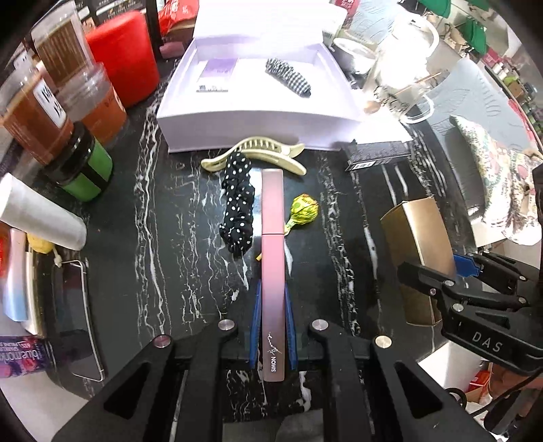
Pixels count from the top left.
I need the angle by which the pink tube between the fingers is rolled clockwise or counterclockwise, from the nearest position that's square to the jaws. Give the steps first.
Ends: upper (273,169); lower (272,381)
Axis, lower to upper (right, down, forward): [0.00, -0.98, 0.22]
Fingers: [-0.02, -0.22, 0.97]
Result: 0 deg
